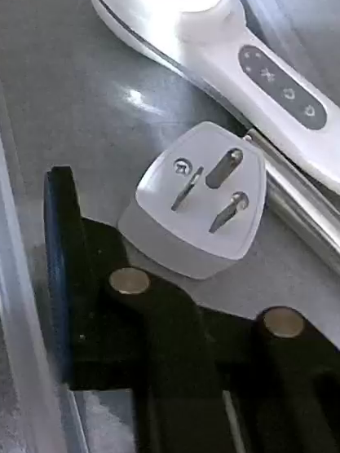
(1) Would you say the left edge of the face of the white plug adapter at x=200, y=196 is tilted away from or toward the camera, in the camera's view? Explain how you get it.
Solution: Normal (right, down, forward): x=0.26, y=-0.30, z=-0.92
Result: toward
